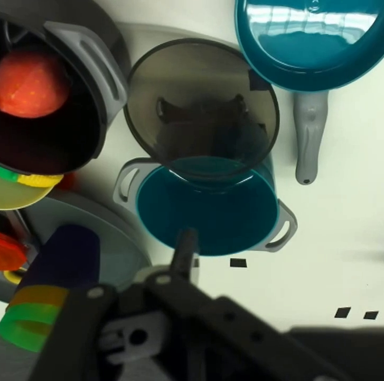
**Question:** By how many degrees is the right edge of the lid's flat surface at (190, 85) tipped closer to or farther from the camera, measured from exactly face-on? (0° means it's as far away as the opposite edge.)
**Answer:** closer by 7°

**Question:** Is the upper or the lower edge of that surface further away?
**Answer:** lower

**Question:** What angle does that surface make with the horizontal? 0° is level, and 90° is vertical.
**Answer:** 2°

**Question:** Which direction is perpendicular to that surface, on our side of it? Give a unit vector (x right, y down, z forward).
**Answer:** (-0.09, 0.65, -0.75)

